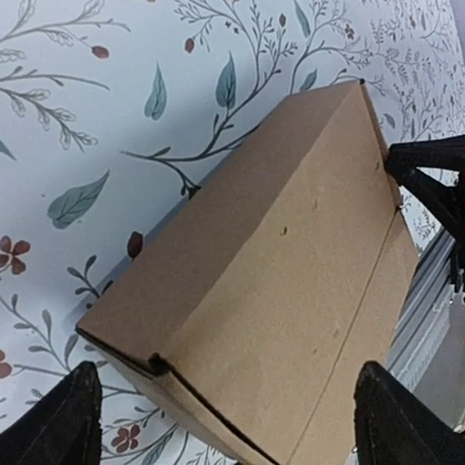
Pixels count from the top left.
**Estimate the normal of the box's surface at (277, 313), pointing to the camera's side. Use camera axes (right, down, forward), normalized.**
[0.73, 0.00, -0.69]

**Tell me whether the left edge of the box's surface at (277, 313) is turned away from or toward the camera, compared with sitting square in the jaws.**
Toward

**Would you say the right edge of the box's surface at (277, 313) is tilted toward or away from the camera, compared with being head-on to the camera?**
Away

